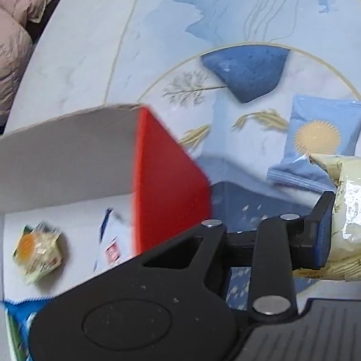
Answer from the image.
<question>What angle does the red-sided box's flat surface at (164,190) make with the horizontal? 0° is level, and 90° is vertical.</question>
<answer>89 degrees</answer>
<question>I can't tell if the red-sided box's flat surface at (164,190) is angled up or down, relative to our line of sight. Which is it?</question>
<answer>Up</answer>
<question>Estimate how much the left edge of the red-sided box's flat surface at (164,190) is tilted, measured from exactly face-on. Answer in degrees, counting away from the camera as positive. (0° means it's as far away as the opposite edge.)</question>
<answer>-63</answer>
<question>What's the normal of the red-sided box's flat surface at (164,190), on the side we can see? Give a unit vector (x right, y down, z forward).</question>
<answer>(0.90, -0.15, -0.40)</answer>
